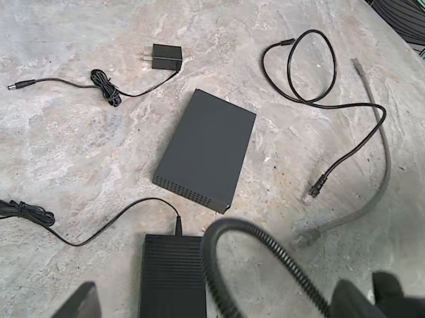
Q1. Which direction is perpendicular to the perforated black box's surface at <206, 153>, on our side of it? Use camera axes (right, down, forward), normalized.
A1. [0.23, -0.54, -0.81]

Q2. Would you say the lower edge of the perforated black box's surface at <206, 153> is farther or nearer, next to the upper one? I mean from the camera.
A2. Nearer

